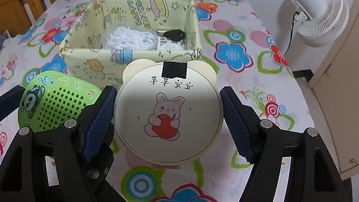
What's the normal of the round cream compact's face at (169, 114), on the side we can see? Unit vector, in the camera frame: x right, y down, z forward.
x=0.04, y=-0.28, z=-0.96
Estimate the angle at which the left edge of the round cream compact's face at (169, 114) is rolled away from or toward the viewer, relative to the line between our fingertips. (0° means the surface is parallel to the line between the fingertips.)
1 degree away from the viewer
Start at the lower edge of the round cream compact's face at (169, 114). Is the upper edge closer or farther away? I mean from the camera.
farther away
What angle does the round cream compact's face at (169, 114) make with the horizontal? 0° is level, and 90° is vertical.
13 degrees
